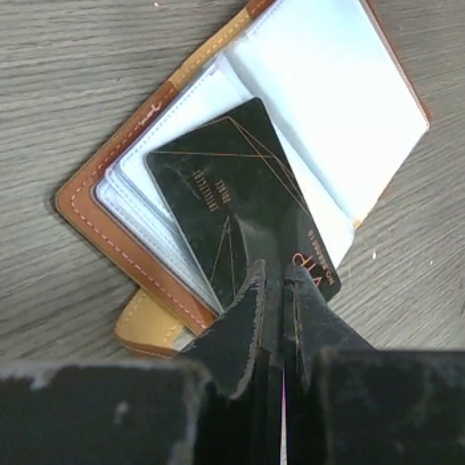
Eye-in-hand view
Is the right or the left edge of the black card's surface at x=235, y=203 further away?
Right.
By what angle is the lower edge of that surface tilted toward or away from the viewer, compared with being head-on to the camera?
6 deg toward.
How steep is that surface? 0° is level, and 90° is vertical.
2 deg.
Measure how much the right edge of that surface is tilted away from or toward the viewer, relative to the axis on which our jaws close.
40 deg away.
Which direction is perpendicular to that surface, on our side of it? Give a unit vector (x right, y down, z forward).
[0.56, -0.05, -0.83]
